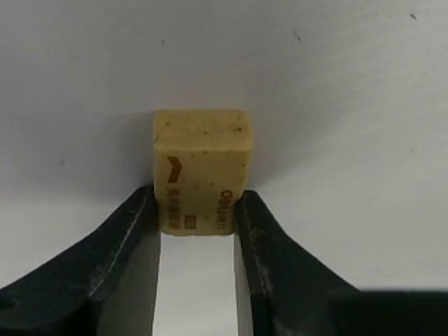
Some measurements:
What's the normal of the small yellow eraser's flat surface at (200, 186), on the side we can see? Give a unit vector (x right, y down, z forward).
[0.06, 0.76, -0.64]

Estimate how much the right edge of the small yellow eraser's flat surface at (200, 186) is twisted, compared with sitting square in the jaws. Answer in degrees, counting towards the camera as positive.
-3

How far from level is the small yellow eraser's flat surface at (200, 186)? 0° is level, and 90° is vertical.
2 degrees

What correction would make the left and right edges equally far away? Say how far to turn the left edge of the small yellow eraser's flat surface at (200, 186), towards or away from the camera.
turn it 3 degrees away from the camera

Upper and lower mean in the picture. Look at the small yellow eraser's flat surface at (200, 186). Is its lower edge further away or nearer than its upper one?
further away

